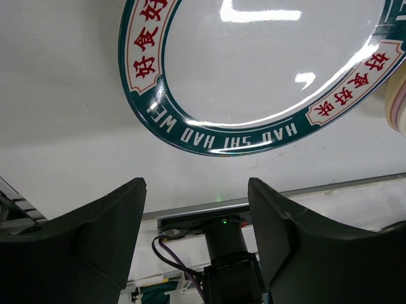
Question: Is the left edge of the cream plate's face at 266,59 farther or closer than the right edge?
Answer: Closer

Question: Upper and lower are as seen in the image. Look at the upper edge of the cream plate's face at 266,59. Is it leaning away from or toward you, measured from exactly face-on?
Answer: Toward

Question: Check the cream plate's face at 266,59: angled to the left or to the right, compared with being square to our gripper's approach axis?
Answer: Right

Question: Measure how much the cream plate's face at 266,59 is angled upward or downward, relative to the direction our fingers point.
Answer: 6° down

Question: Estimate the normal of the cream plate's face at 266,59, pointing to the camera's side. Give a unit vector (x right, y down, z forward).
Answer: [0.20, 0.81, -0.55]

